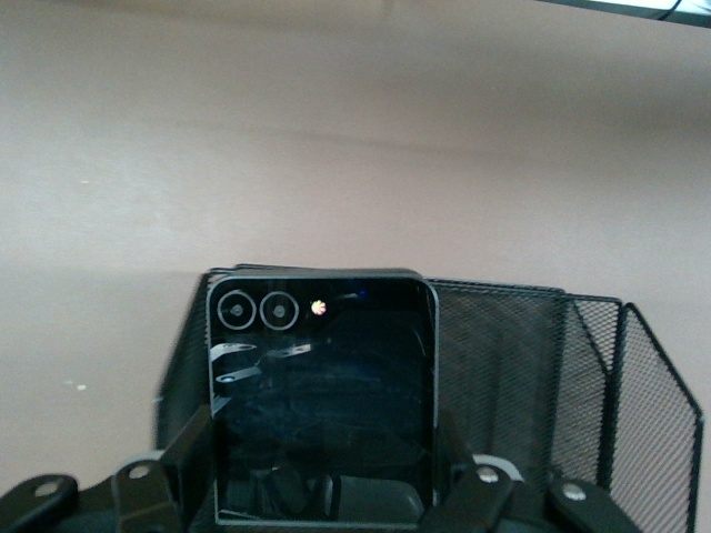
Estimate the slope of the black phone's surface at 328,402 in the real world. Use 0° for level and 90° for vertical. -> 7°.
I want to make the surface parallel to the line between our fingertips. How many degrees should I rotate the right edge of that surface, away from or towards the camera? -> Turn it 1° away from the camera.
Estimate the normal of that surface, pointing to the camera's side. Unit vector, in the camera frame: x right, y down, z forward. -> [-0.02, 0.05, -1.00]
